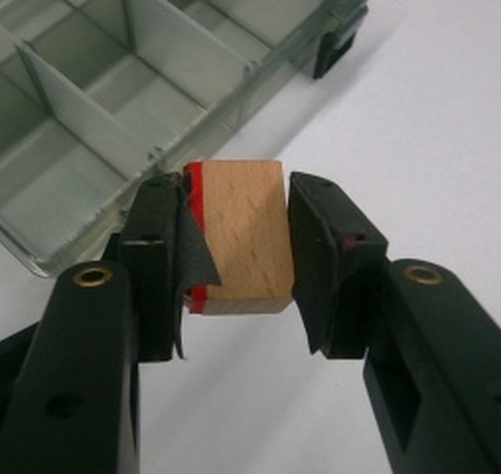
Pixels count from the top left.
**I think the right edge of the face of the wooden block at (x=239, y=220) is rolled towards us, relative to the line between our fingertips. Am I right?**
no

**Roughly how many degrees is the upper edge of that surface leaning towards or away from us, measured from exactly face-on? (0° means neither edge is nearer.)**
7 degrees away

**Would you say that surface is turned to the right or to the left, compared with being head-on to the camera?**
right

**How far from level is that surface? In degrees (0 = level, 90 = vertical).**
15 degrees

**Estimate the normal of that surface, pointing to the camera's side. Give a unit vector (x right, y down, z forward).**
(0.28, -0.08, -0.96)

